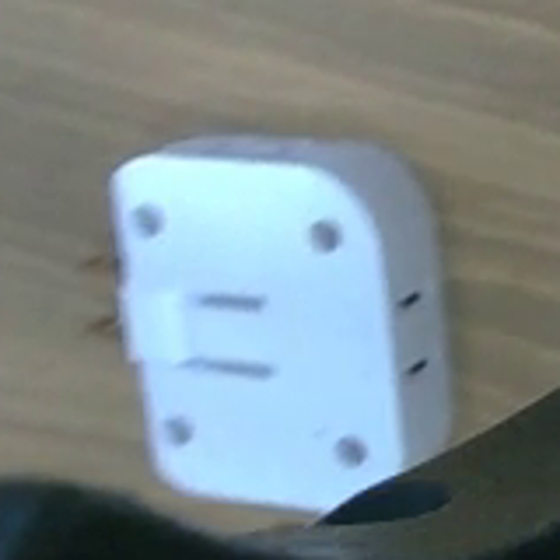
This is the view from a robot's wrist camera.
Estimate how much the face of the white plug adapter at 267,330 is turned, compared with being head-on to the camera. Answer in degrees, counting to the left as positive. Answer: 41
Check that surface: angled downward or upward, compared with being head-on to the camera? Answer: Down
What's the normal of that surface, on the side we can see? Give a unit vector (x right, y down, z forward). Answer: x=-0.62, y=0.32, z=-0.72
